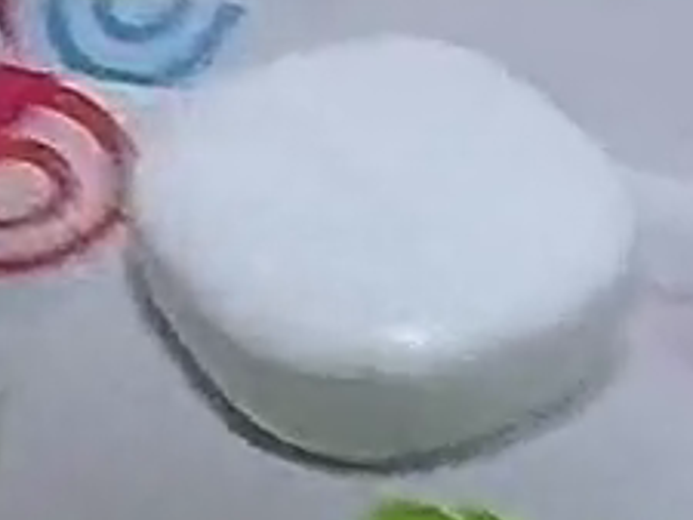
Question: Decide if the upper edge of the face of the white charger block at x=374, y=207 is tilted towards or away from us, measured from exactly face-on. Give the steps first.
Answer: Normal (right, down, forward): [-0.06, -0.71, -0.70]
Result: away from us

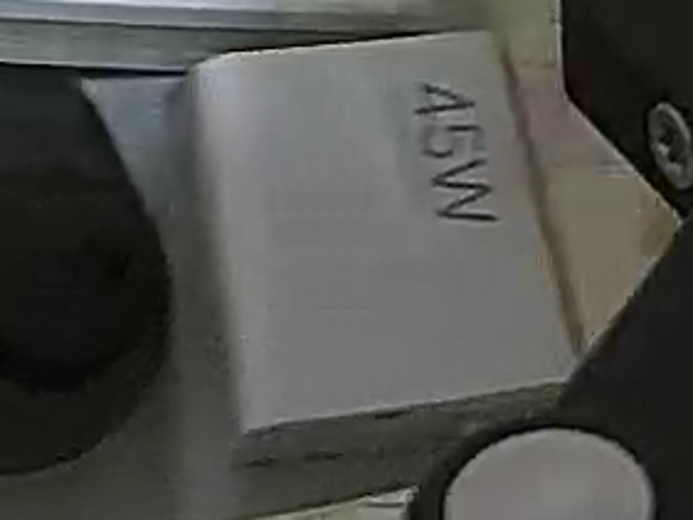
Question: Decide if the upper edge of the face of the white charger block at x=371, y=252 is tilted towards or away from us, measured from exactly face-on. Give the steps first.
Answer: Normal (right, down, forward): [0.08, -0.34, -0.94]
Result: away from us

